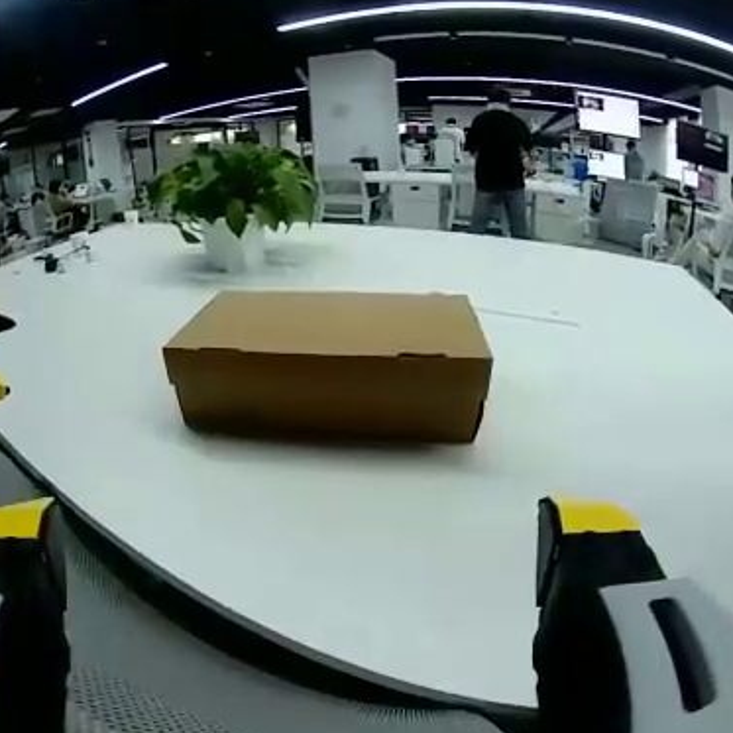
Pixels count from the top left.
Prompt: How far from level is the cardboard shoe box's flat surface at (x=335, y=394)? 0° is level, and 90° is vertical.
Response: 89 deg.

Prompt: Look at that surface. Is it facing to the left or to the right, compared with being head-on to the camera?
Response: Left.

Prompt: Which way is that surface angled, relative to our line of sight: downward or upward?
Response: Down.

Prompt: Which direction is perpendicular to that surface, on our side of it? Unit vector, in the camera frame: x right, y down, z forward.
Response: x=-0.07, y=0.51, z=-0.86

